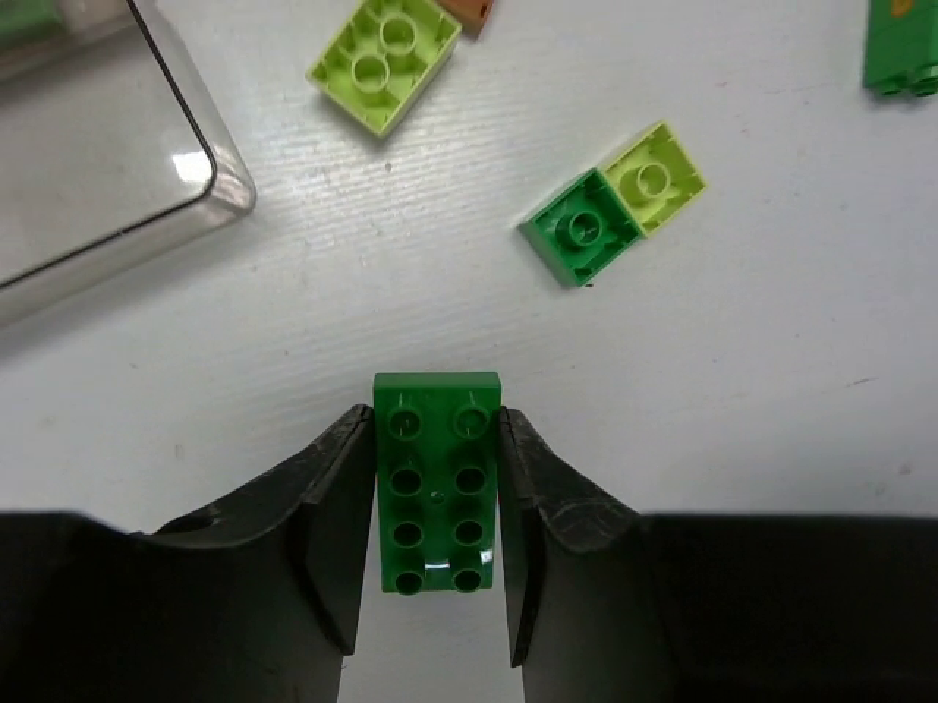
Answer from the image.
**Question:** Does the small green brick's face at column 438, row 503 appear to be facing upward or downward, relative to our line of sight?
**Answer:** down

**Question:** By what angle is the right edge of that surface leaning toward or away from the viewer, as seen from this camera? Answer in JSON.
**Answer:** {"direction": "away", "degrees": 4}

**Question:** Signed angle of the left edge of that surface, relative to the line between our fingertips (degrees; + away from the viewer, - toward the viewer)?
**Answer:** -5

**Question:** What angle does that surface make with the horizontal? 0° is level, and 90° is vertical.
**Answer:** 11 degrees

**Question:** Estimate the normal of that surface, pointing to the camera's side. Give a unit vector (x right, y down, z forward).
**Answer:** (0.10, 0.32, -0.94)

